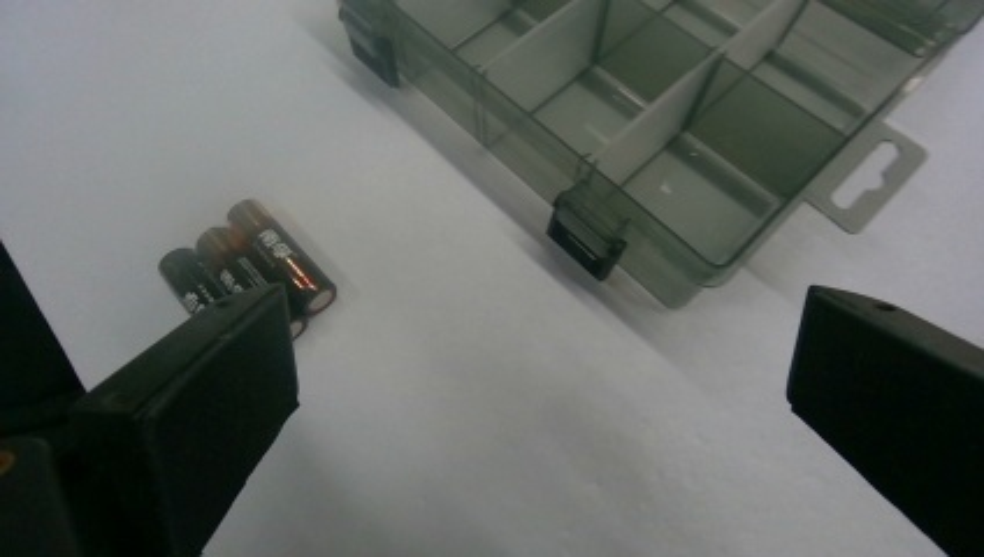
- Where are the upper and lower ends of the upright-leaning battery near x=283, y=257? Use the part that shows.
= x=238, y=205 and x=326, y=307
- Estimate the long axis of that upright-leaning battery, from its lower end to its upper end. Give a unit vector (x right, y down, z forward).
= [-0.69, -0.69, 0.23]
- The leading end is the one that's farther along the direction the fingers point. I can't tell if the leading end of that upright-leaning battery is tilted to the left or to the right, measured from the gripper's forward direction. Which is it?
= Left
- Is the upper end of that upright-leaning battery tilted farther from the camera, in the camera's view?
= Yes
